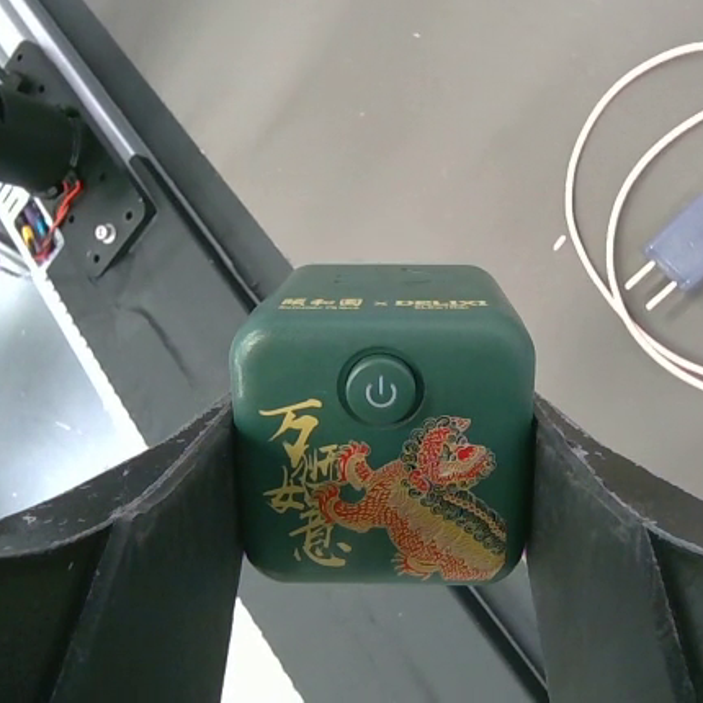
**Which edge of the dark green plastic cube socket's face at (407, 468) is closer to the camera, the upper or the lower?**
The upper edge

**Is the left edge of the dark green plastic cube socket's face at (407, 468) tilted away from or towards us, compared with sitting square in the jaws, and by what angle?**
0°

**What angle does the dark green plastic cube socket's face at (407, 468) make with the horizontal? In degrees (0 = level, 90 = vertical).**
30°

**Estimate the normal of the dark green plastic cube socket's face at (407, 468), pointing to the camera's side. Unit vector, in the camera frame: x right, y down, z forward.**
(-0.07, 0.26, -0.96)

